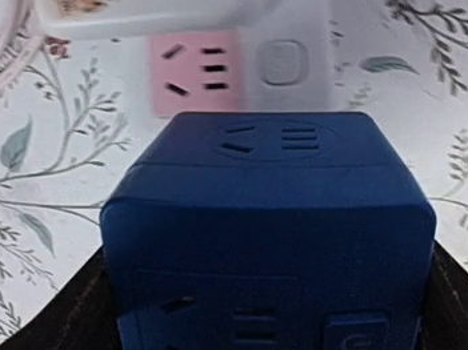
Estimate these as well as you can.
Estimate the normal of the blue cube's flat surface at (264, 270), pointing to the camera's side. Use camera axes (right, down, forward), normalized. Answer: x=-0.08, y=0.37, z=-0.93
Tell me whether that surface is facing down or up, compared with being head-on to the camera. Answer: down
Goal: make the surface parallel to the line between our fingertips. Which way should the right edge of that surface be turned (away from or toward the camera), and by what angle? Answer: turn it 1 deg away from the camera
